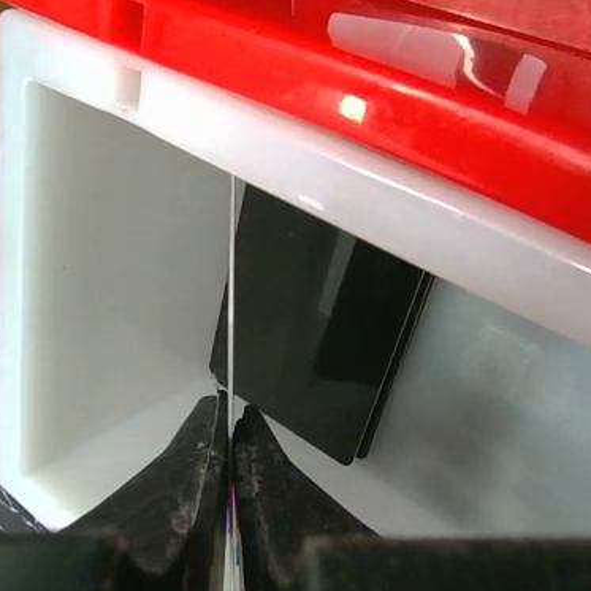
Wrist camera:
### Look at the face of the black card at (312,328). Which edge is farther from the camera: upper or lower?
lower

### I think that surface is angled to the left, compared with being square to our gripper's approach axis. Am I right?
yes

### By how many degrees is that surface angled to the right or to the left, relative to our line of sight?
left by 33°

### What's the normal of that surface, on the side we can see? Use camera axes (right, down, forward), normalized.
(-0.54, 0.28, -0.79)

